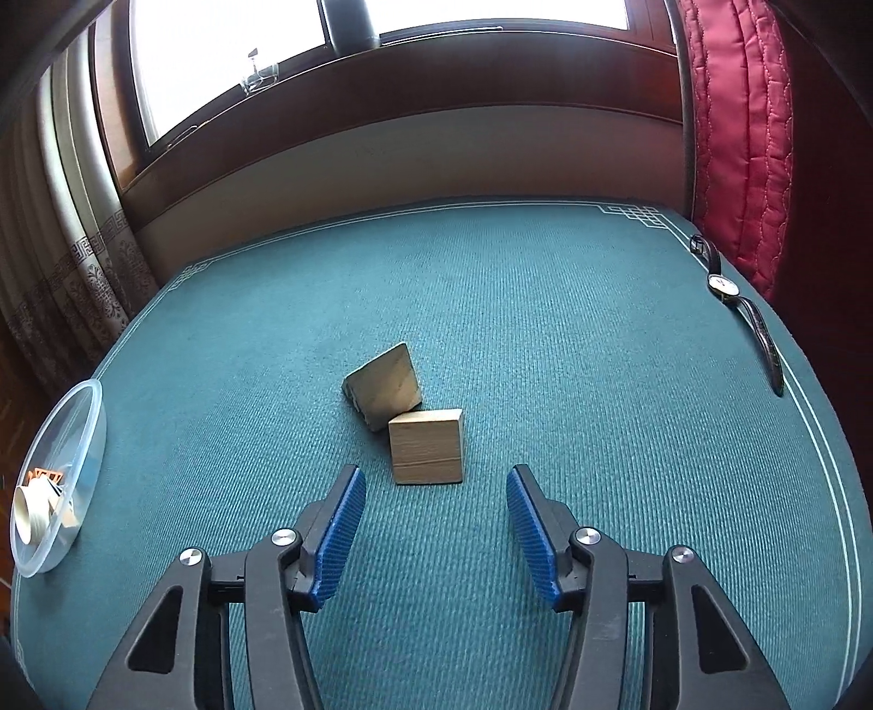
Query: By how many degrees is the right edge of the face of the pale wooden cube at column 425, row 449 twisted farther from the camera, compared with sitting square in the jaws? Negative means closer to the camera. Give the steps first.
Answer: Normal (right, down, forward): (-0.16, 0.00, -0.99)
Line between the fingertips: (1.00, 0.00, 0.00)
Result: -9
